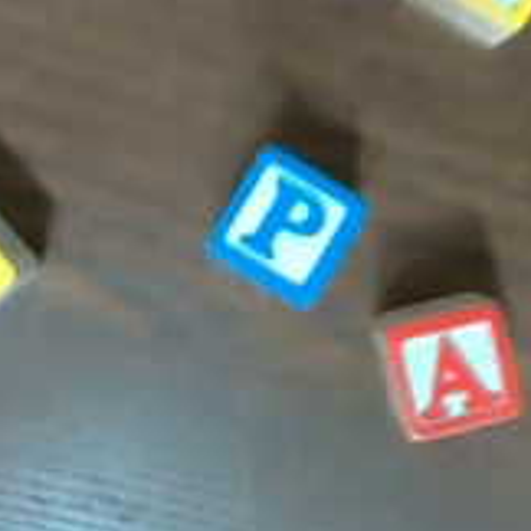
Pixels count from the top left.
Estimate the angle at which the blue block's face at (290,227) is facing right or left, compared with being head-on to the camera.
right by 1 degree

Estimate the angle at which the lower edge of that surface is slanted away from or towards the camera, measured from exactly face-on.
away from the camera by 1 degree

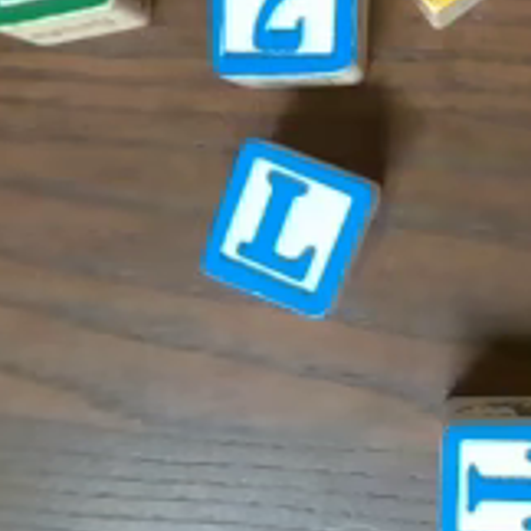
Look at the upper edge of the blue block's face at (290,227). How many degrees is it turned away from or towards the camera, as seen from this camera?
towards the camera by 3 degrees

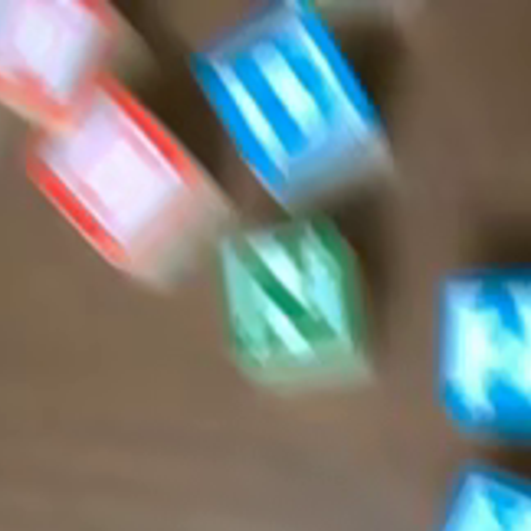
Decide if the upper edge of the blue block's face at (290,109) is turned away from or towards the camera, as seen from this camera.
away from the camera

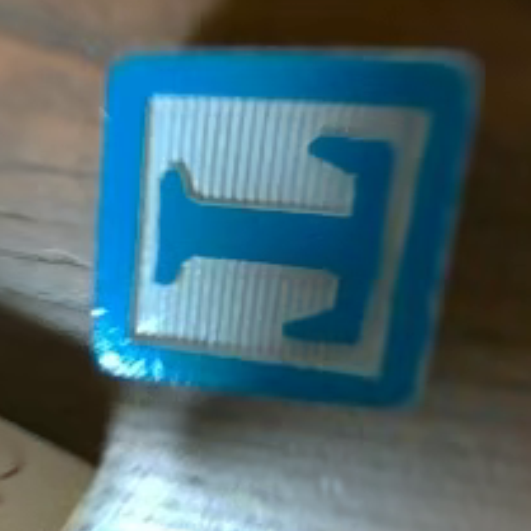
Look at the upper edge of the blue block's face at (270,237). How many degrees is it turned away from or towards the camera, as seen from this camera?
towards the camera by 9 degrees

